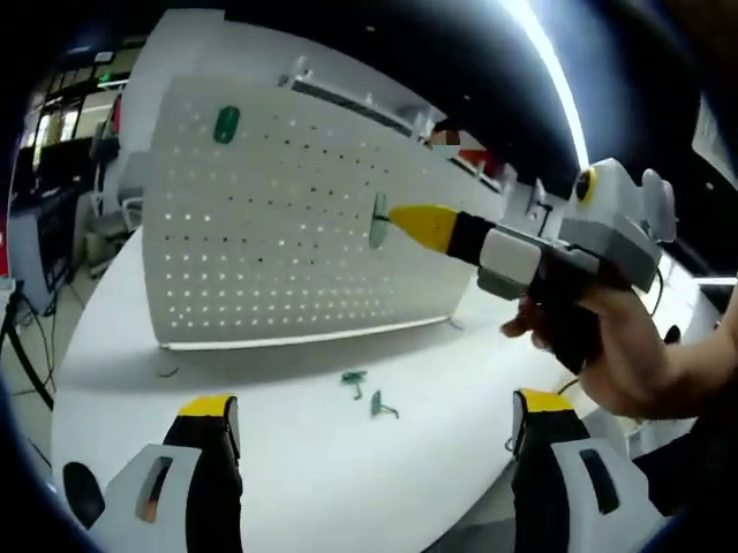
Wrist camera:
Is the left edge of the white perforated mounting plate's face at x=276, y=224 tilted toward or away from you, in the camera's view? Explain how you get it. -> Normal (right, down, forward): x=0.53, y=0.47, z=-0.70
Result: toward
